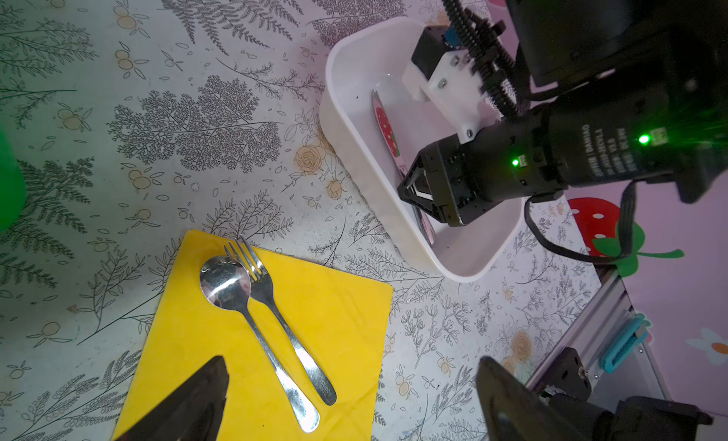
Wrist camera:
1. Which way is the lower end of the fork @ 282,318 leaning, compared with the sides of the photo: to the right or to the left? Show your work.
Ends: lower 332,405; upper 236,239
Result: Right.
